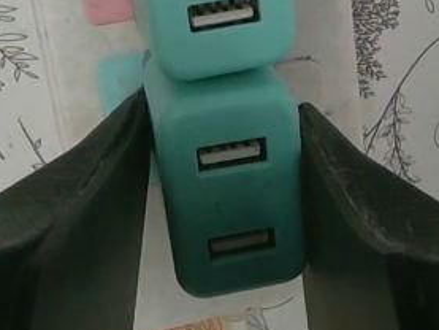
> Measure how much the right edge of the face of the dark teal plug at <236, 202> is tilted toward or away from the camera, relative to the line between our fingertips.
9 degrees away
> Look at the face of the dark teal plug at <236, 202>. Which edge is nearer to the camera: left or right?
Left
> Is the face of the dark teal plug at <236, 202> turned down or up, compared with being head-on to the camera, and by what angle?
26 degrees down
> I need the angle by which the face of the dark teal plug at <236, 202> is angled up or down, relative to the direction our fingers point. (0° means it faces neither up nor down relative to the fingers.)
39 degrees up
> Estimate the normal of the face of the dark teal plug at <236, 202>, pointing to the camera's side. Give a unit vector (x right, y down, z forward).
[0.14, 0.38, -0.91]
